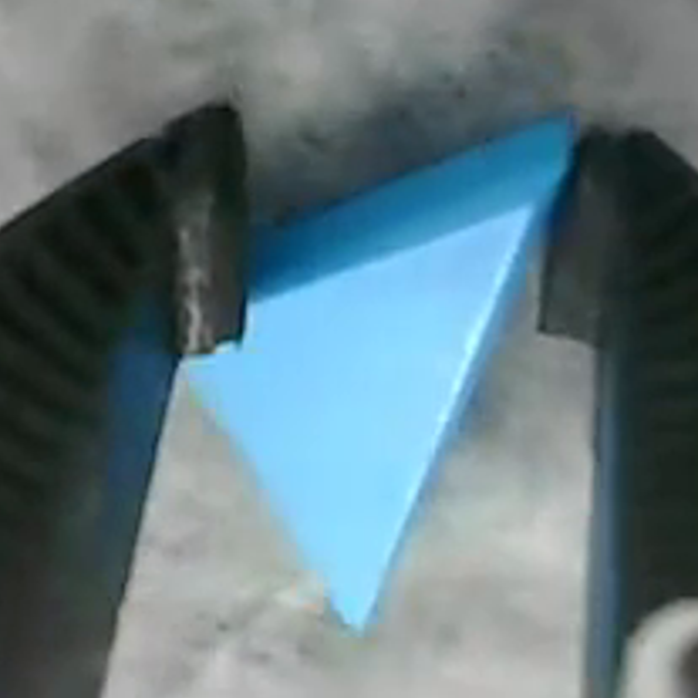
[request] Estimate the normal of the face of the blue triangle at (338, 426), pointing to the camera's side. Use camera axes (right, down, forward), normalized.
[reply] [-0.26, 0.67, -0.70]
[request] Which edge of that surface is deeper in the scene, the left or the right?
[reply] Left.
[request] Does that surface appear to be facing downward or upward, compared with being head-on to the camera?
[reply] Down.
